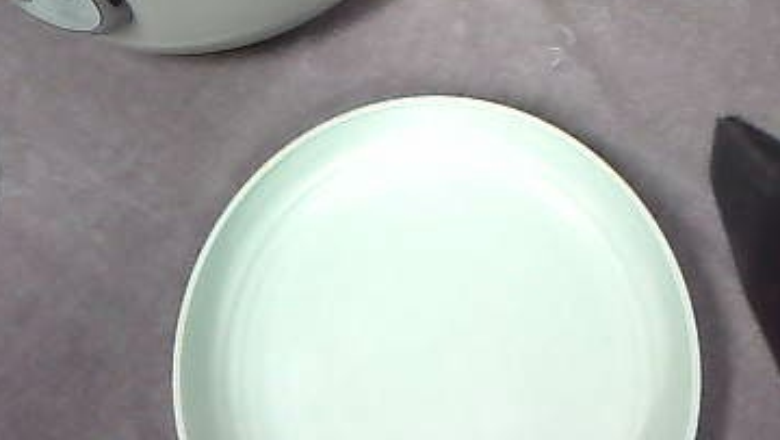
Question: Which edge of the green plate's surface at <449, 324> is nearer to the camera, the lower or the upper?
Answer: Lower

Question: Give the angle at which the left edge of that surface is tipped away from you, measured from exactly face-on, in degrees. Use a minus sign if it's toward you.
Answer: 6

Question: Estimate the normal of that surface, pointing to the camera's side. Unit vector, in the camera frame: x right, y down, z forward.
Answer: x=-0.15, y=-0.32, z=-0.94

